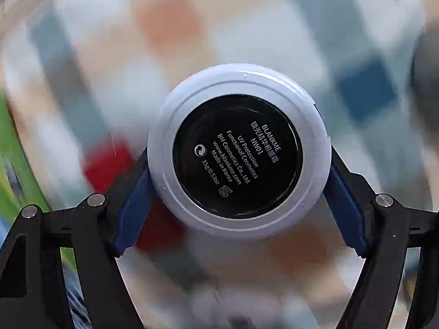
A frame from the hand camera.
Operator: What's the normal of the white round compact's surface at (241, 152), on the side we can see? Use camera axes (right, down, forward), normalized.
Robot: [-0.13, 0.26, -0.96]
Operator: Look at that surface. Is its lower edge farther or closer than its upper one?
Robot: farther
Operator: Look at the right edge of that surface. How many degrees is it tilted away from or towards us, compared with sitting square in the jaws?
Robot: towards by 3 deg
